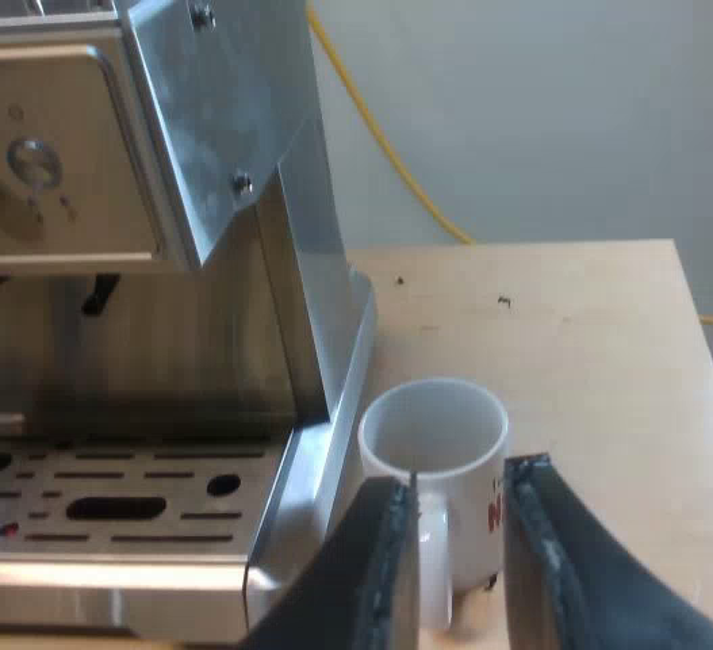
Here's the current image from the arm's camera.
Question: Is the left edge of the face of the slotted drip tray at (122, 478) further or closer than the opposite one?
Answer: further

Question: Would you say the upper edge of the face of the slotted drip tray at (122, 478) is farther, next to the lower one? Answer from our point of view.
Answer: yes

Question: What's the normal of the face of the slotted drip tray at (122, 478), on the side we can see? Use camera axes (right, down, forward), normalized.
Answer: x=-0.13, y=-0.82, z=-0.55

